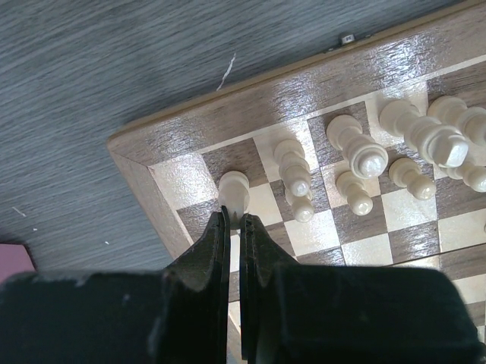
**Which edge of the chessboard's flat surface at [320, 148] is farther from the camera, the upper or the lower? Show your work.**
Normal (right, down, forward): x=-0.03, y=0.46, z=-0.89
Result: Lower.

